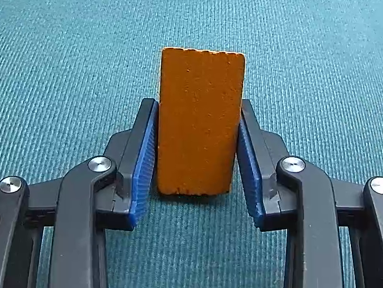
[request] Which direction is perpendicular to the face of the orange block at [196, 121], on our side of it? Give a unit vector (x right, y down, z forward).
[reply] (0.02, 0.41, -0.91)
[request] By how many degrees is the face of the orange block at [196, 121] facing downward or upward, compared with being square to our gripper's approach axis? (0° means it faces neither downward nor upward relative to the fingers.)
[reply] Up by 13 degrees.
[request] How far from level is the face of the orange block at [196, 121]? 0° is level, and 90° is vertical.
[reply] 44 degrees.
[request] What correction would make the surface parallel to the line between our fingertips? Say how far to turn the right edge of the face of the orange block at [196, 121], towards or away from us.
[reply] Turn it towards us by 1 degree.
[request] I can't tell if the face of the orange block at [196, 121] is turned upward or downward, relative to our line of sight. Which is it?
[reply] Down.
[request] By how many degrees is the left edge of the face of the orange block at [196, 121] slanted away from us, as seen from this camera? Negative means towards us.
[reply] -2
